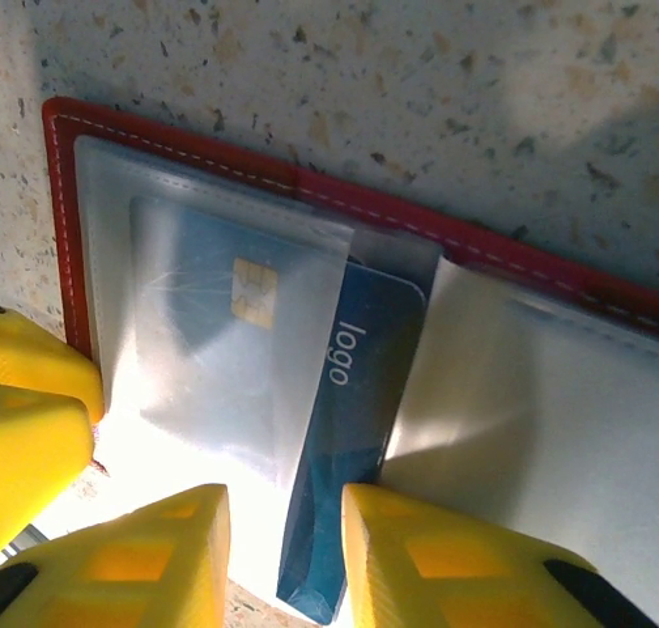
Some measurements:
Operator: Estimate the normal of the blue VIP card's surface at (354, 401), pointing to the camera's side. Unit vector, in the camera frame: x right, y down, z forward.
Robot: x=-0.44, y=0.38, z=-0.82
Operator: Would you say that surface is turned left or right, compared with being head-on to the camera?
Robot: left
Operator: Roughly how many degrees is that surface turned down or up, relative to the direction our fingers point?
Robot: 0 degrees
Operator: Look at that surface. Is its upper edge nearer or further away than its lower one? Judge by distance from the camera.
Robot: nearer
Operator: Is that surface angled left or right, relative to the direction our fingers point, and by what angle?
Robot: left by 31 degrees
